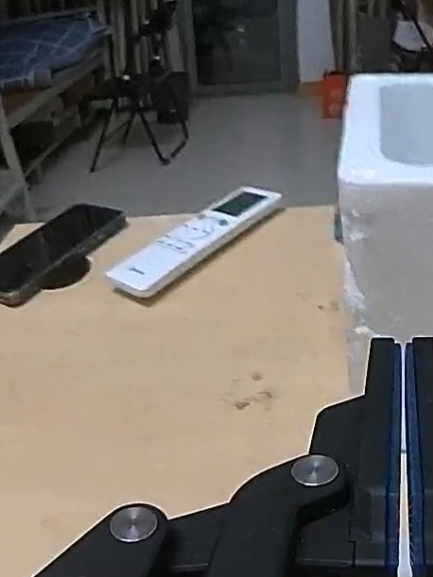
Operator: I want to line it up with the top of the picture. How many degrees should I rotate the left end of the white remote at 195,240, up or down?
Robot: turn it up by 36 deg
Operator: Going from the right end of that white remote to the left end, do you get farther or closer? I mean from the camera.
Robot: closer
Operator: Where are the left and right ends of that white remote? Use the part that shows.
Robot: 118,297 and 274,185
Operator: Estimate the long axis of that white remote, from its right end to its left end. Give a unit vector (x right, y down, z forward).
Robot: x=-0.61, y=0.51, z=-0.61
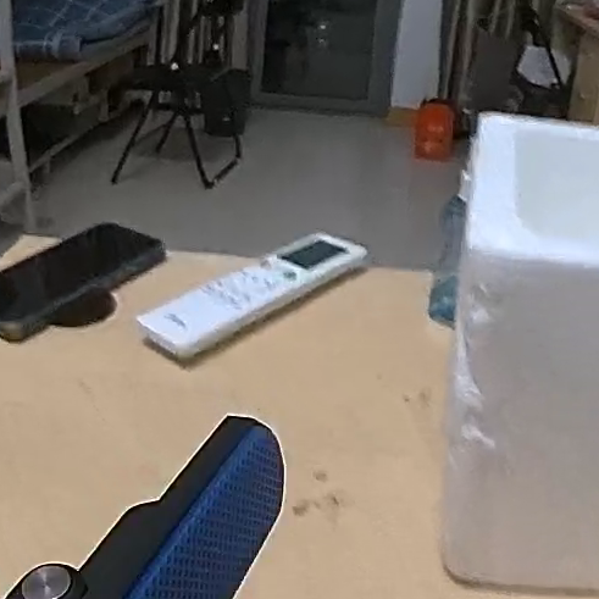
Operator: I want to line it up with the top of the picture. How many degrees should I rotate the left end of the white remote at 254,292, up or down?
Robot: turn it up by 28 deg
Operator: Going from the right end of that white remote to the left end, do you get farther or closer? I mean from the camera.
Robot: closer
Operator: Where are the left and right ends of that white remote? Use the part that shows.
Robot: 150,348 and 359,236
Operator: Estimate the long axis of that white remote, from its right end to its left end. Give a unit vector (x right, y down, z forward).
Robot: x=-0.64, y=0.37, z=-0.68
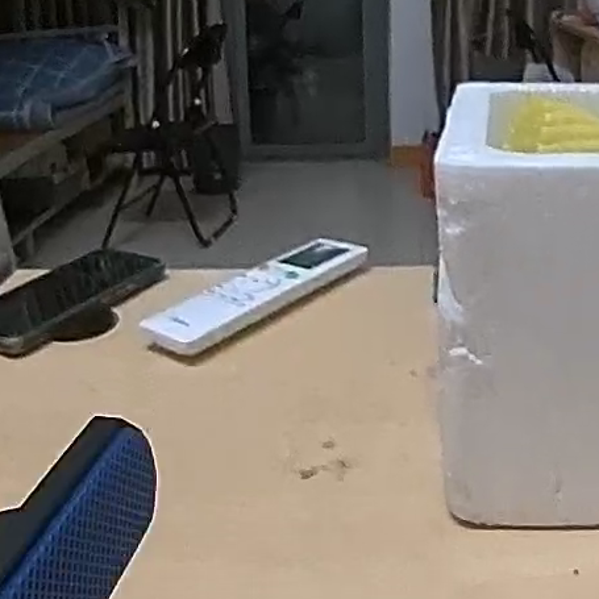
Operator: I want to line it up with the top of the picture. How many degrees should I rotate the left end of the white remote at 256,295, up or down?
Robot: turn it up by 26 deg
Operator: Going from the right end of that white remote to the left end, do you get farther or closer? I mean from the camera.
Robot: closer
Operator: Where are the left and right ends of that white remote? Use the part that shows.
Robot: 149,348 and 363,241
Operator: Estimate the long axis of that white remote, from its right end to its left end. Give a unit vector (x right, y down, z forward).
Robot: x=-0.64, y=0.34, z=-0.68
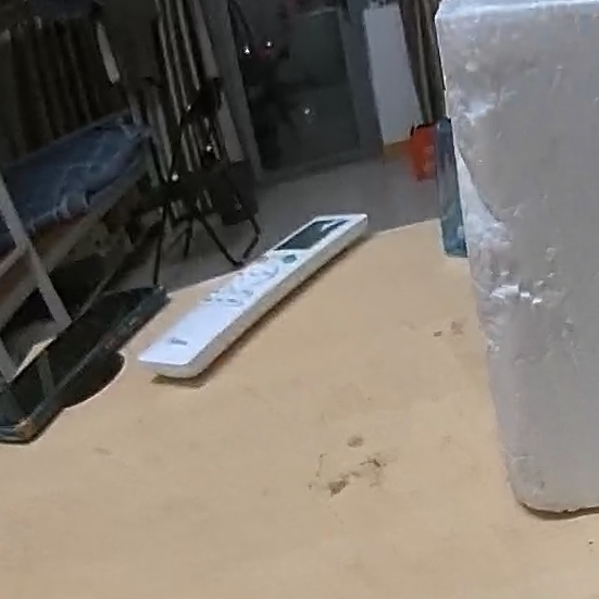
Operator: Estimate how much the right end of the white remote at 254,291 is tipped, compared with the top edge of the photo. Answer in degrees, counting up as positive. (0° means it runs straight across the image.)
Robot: 39
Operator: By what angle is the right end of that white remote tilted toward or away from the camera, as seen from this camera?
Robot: away by 40 deg
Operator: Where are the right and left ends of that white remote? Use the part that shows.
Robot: 362,209 and 153,380
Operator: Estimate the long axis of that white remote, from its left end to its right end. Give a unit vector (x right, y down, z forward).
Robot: x=0.57, y=-0.49, z=0.66
